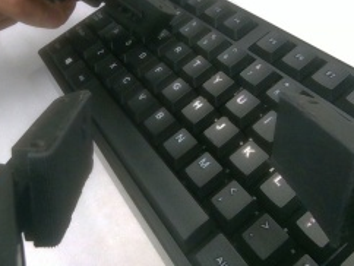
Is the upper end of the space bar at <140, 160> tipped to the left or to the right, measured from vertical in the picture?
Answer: To the left
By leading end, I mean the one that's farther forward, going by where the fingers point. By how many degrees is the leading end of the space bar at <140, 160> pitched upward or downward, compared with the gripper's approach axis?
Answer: Upward by 21°
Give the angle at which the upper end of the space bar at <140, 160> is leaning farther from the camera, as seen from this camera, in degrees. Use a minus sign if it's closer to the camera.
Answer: 36
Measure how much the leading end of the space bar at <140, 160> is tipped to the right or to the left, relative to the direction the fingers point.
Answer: To the left by 34°
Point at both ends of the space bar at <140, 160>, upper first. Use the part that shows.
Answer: <86, 86> and <200, 240>
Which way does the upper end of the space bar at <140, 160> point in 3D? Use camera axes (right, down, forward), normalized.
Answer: (-0.57, -0.62, 0.54)
